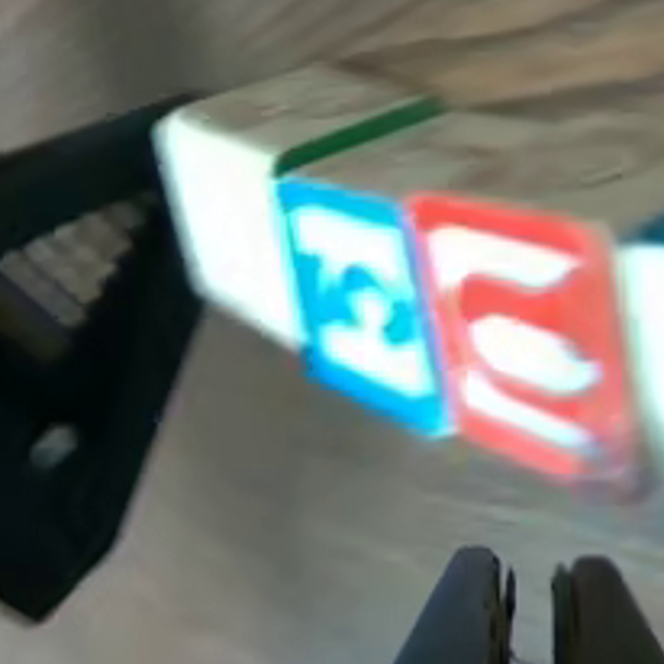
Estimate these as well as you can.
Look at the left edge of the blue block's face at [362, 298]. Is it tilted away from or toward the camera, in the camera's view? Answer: away from the camera
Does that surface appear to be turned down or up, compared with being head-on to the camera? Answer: down
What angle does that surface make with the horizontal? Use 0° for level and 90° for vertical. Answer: 0 deg
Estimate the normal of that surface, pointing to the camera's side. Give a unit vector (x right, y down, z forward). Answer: [-0.82, 0.40, -0.42]
